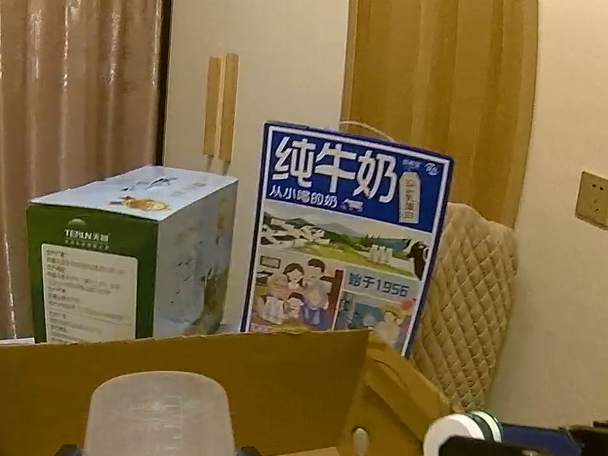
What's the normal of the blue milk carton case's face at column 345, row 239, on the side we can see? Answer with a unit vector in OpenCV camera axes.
[-0.11, 0.21, -0.97]
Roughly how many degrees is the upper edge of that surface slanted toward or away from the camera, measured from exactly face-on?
13° toward
